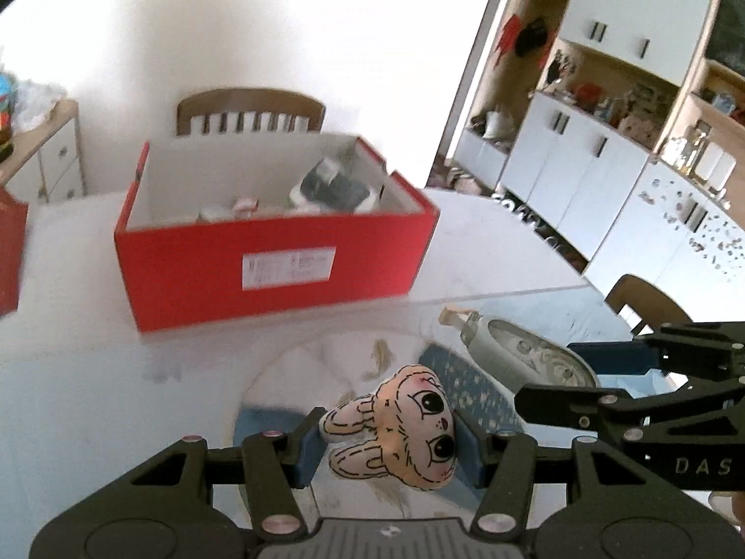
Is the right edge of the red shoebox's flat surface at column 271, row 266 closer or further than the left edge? Further.
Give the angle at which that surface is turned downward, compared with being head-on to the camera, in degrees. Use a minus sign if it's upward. 41
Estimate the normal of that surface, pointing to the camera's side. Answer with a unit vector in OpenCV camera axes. [0.37, 0.68, -0.63]
